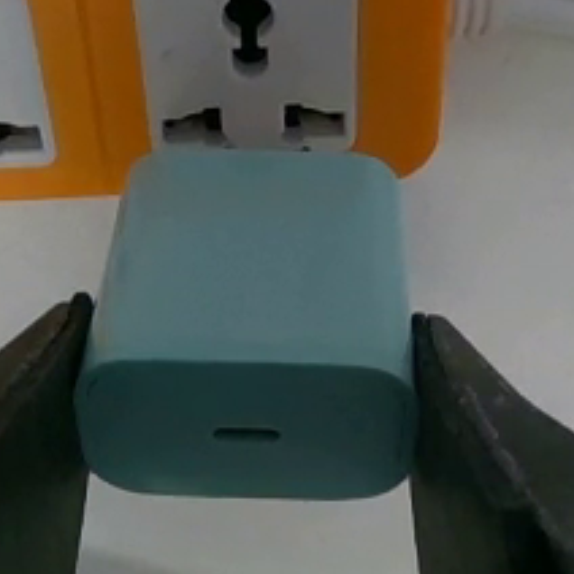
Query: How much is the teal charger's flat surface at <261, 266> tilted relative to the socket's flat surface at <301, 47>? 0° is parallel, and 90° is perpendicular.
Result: 90°
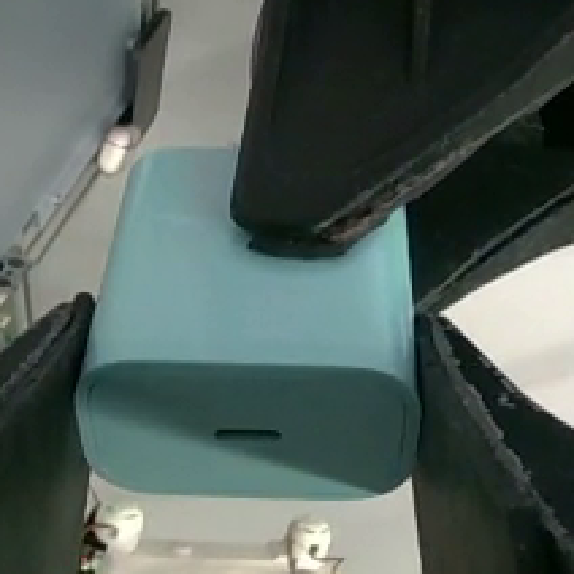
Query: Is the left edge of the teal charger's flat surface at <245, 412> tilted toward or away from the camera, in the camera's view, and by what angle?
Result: away by 6°
